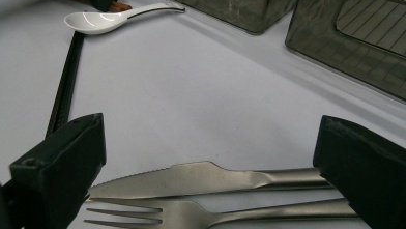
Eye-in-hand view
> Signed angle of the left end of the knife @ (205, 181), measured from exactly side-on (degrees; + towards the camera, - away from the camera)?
-3
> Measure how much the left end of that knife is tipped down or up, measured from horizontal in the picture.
down by 2 deg
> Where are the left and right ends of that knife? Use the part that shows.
(89, 185) and (329, 176)
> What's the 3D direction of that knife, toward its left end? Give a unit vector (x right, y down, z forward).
[-1.00, 0.07, 0.04]
